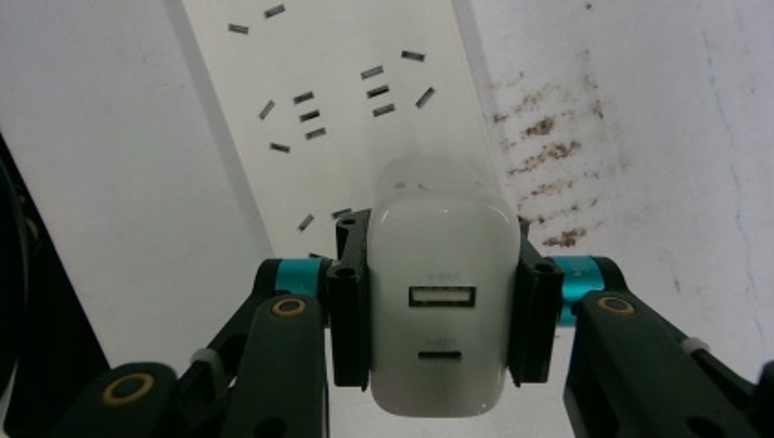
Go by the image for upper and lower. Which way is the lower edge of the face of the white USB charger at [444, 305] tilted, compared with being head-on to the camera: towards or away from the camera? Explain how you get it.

Normal (right, down, forward): x=-0.03, y=0.27, z=-0.96
Result: Away.

